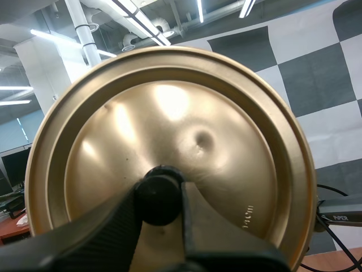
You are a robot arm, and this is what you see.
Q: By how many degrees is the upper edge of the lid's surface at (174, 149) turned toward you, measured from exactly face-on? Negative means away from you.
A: 0
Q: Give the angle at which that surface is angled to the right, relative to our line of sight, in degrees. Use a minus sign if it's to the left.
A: -7
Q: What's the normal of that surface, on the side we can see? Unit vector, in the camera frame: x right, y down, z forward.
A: x=-0.09, y=-0.07, z=-0.99
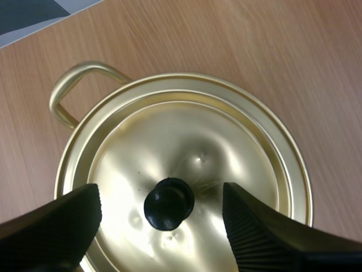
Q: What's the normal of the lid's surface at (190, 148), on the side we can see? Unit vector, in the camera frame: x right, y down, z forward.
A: x=-0.19, y=-0.08, z=-0.98
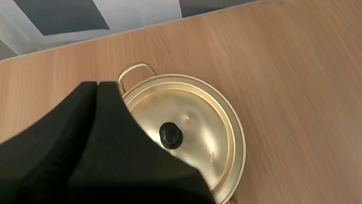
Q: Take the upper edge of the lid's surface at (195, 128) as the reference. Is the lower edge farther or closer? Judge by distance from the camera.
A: closer
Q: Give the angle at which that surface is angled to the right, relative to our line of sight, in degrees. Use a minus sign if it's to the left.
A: -5
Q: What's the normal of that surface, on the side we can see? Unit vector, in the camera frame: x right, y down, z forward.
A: x=-0.13, y=-0.31, z=-0.94
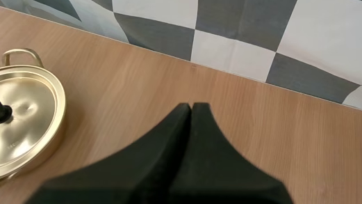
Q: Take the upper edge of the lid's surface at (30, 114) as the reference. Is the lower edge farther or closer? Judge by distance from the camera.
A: closer
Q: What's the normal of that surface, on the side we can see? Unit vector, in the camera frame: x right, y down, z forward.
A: x=-0.04, y=-0.41, z=-0.91
